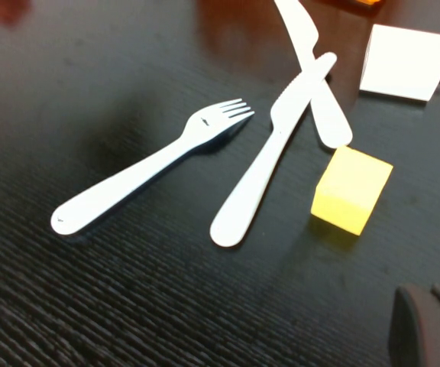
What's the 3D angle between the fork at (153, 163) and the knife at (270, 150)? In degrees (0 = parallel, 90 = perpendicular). 27°
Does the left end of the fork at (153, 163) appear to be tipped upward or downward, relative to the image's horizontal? downward
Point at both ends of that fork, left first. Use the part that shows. (54, 230) and (246, 99)
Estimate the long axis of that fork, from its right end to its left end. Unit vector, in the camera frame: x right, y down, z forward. [-0.79, 0.58, -0.20]
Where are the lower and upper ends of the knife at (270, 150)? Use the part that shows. (221, 246) and (322, 47)
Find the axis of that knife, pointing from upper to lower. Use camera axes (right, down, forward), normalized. [-0.43, 0.80, -0.41]
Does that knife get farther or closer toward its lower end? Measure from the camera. closer
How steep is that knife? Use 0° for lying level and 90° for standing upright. 0°
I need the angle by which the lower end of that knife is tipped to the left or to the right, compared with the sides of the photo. to the left by 27°
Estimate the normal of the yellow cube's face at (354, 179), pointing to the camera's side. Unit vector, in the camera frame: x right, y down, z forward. [-0.09, -0.44, -0.90]
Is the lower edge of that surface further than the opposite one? no
